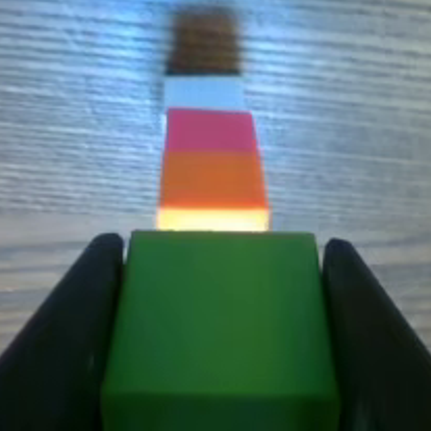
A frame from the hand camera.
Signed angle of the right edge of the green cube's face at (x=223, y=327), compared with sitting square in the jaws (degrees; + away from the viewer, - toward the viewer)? 1
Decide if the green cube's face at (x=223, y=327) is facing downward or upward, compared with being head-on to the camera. up
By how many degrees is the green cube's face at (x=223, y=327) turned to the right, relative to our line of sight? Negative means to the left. 3
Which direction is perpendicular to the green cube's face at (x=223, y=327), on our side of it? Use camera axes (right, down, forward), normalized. (0.03, -0.74, -0.67)
